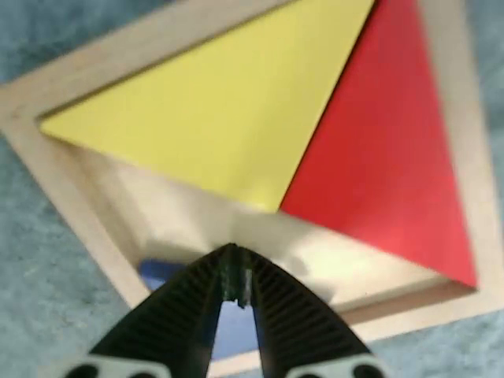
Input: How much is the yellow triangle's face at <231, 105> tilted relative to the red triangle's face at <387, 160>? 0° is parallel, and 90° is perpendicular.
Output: 1 degree.
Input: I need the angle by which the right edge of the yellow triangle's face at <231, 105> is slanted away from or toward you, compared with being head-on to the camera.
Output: Toward by 6 degrees.
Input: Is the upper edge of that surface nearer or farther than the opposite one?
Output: Nearer.
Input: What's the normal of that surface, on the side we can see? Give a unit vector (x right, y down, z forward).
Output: [-0.05, 0.38, -0.92]
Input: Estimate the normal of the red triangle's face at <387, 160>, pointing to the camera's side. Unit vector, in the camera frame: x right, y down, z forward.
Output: [-0.05, 0.37, -0.93]
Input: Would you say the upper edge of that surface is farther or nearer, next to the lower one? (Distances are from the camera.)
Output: Nearer.
